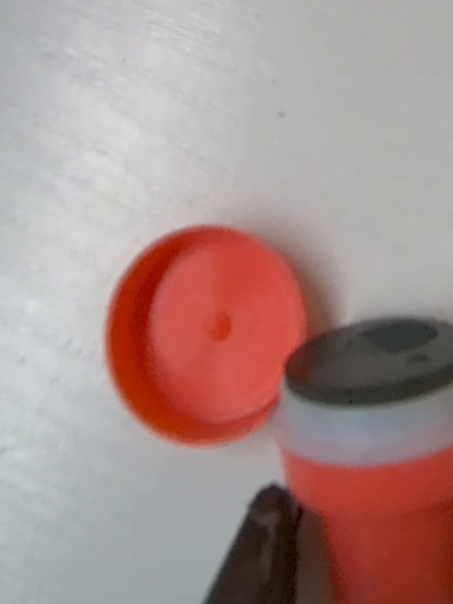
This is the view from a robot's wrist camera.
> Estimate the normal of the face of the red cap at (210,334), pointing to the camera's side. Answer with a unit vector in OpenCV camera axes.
x=-0.24, y=0.13, z=-0.96
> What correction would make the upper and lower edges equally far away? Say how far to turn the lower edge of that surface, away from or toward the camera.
turn it toward the camera by 10°
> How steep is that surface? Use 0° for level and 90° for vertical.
2°
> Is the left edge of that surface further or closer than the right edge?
further
